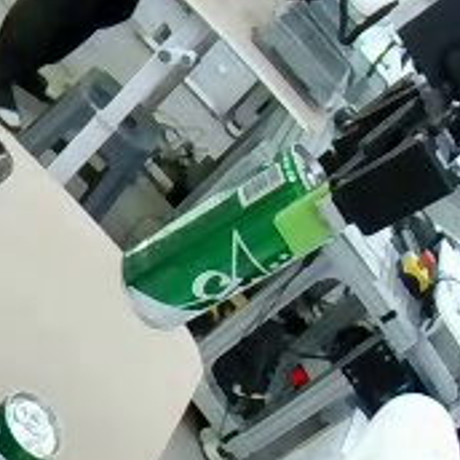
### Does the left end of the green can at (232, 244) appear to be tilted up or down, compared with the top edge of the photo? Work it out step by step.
Ends: left (134, 307); right (328, 181)
Result: Down

